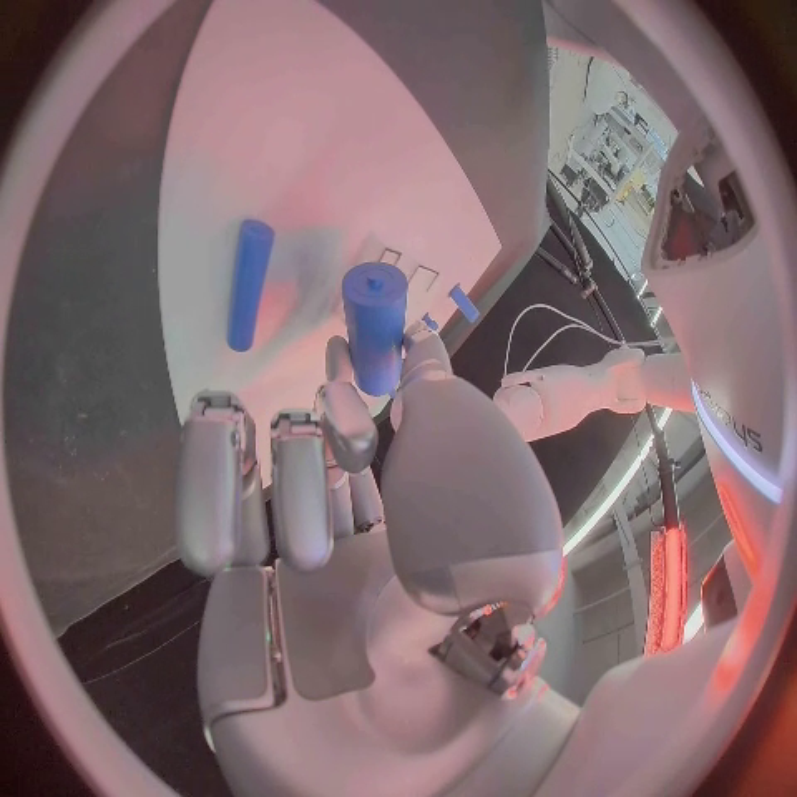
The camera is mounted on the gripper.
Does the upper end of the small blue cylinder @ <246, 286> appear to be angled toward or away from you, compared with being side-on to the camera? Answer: toward me
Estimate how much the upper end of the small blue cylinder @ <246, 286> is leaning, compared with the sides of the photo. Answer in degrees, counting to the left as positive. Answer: -10
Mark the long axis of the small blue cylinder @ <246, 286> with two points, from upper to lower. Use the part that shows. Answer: <260, 221> and <238, 351>
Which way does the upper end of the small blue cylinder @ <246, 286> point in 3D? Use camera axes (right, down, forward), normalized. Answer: [0.55, -0.60, -0.58]
